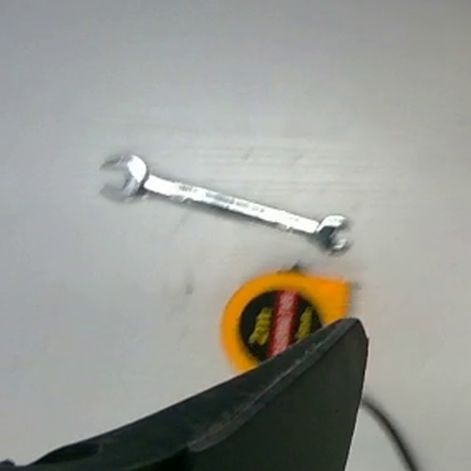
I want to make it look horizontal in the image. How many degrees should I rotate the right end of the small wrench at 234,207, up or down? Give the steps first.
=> Ends: right 351,239; left 100,171
Result: Turn it up by 15°.
